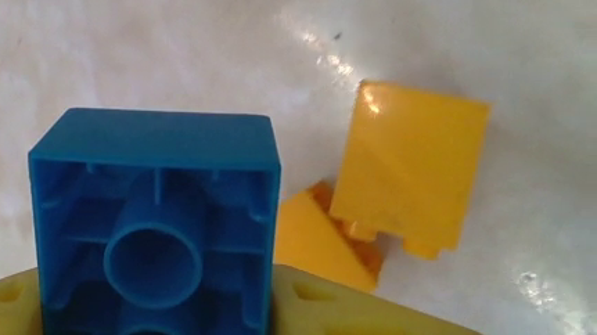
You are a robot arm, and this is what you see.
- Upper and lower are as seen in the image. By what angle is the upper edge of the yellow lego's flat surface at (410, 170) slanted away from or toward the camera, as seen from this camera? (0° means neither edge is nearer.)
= Toward by 3°.
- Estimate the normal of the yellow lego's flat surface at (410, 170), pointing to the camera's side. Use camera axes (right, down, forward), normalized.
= (-0.19, 0.05, -0.98)
